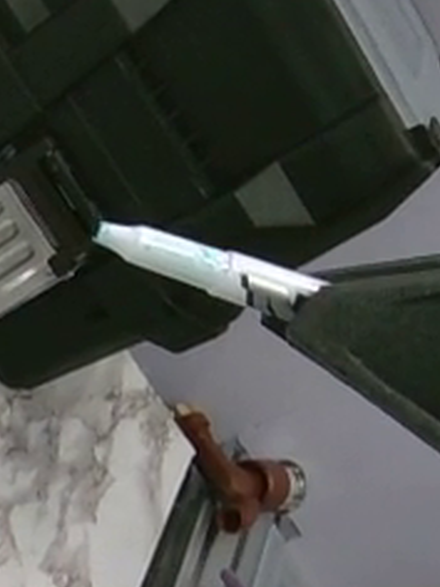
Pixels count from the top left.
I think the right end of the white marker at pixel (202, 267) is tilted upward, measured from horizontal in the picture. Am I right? nope
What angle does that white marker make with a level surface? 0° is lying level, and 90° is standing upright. 30°
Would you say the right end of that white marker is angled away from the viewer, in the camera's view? yep
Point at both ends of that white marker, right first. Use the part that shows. (315, 305) and (97, 231)
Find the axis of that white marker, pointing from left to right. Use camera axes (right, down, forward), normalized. (0.88, 0.37, 0.29)
